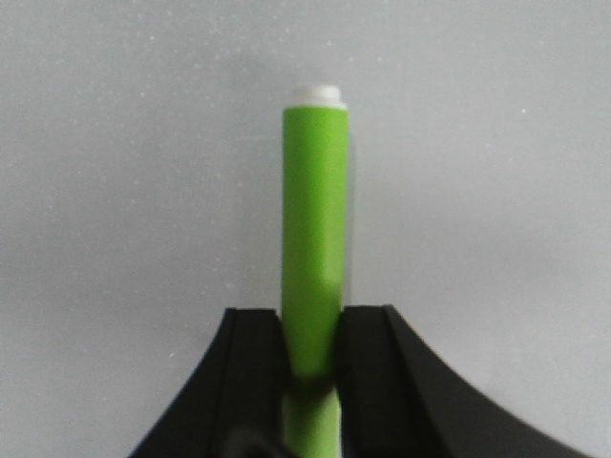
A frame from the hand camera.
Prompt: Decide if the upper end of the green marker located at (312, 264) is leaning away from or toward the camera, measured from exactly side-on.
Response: Toward

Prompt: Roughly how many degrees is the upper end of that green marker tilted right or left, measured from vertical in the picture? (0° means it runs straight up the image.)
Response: Right by 1°

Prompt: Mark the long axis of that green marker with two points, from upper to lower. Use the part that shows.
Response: (316, 86) and (309, 457)

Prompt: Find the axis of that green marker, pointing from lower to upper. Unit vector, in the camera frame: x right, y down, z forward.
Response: (0.02, -0.98, -0.20)

